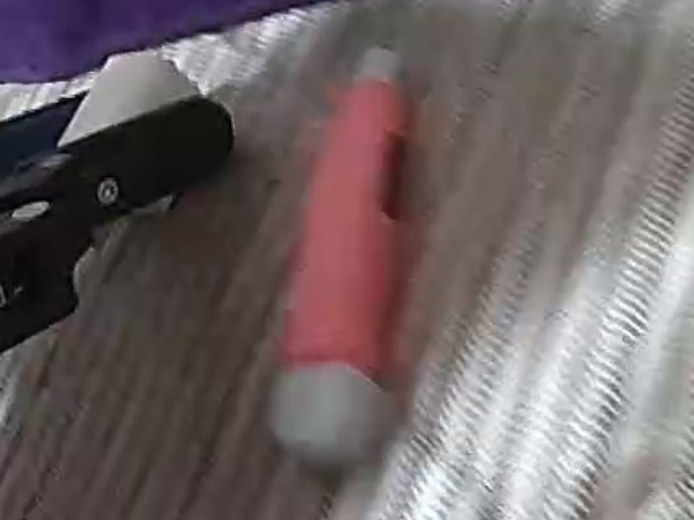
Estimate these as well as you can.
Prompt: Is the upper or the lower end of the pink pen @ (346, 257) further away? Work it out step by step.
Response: Ends: lower (324, 467); upper (379, 48)
Axis, upper to lower (right, down, forward): (-0.11, 0.85, -0.51)
Result: The upper end.

